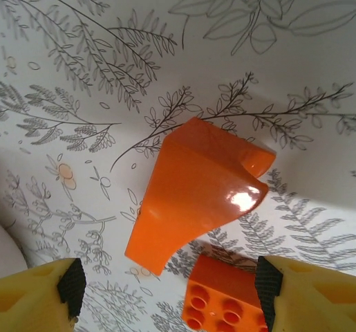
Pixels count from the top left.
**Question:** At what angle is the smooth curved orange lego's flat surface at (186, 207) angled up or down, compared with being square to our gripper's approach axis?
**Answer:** 2 deg up.

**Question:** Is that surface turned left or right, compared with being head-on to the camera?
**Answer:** Left.

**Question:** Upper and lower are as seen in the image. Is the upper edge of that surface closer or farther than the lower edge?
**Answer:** Closer.

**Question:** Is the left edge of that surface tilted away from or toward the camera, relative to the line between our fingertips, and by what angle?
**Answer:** 24 deg away.

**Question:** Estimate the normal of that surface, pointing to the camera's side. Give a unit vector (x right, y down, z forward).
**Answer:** [-0.37, 0.37, -0.85]

